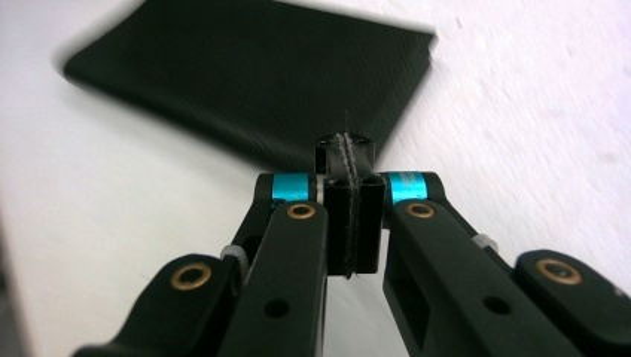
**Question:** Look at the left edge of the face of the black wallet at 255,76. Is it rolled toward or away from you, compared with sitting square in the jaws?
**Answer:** Away

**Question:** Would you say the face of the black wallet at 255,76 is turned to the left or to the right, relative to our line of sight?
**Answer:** Left

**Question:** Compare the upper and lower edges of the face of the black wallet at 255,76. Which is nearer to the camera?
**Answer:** Lower

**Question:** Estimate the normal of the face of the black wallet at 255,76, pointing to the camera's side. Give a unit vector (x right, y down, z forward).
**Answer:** [-0.13, -0.48, -0.87]

